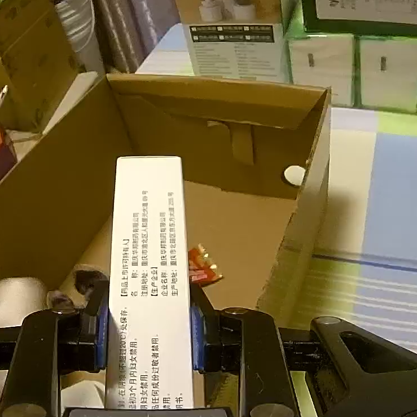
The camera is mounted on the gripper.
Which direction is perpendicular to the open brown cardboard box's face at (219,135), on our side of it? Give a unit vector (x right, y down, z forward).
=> (-0.40, 0.72, -0.57)
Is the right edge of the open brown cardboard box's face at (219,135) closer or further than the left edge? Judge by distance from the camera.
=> closer
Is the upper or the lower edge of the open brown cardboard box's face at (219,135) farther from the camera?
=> lower
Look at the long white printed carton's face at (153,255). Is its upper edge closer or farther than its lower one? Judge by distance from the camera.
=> farther
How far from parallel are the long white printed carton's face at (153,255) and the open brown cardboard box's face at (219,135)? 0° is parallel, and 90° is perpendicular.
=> 89 degrees
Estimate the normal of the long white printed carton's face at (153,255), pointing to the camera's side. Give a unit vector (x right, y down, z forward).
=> (0.08, -0.59, -0.81)
